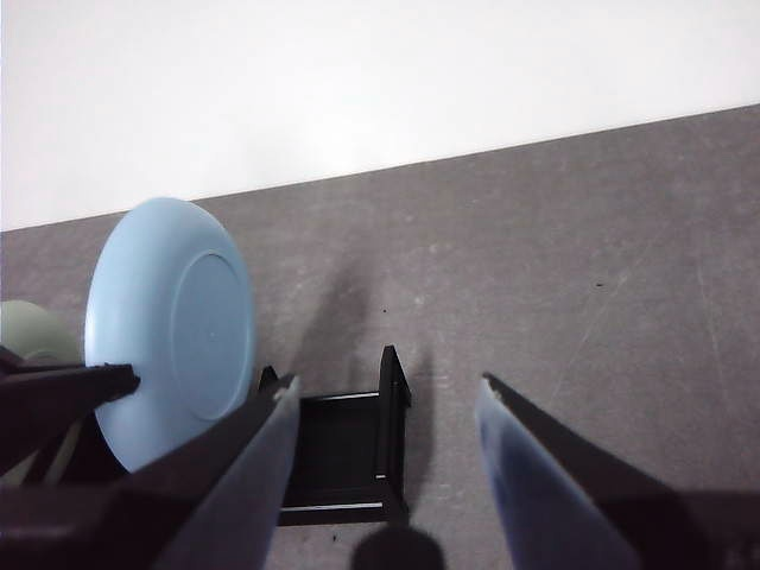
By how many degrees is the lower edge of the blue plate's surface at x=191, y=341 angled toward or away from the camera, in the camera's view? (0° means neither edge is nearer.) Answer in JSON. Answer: {"direction": "toward", "degrees": 8}
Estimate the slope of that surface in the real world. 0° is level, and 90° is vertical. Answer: 87°
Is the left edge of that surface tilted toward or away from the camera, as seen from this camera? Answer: Toward
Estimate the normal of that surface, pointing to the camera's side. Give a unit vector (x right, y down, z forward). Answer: (0.96, -0.12, -0.26)
